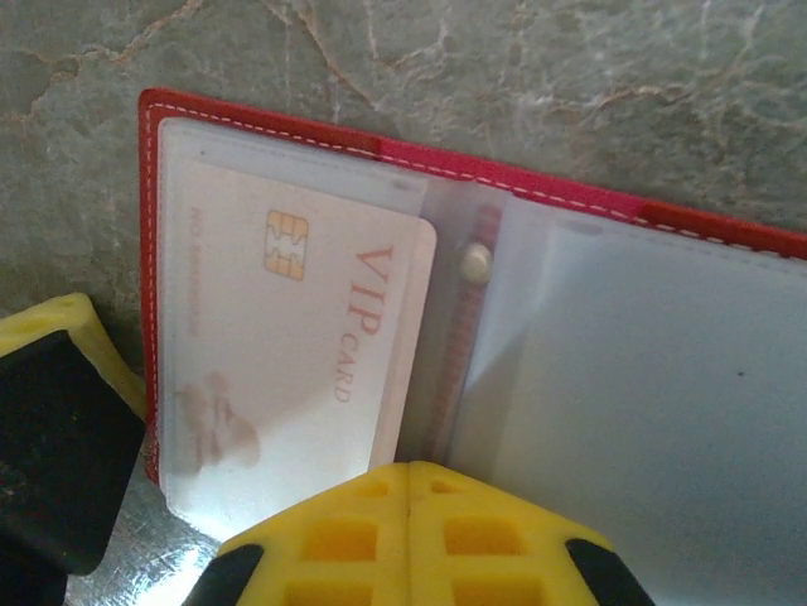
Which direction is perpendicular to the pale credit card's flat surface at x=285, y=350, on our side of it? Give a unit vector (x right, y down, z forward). x=-0.44, y=0.23, z=-0.87
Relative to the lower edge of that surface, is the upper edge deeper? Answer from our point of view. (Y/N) N
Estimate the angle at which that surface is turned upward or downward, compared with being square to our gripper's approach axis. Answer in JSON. {"direction": "up", "degrees": 12}
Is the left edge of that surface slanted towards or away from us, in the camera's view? Away.
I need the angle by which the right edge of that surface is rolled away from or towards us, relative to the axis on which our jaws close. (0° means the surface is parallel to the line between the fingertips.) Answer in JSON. {"direction": "towards", "degrees": 26}
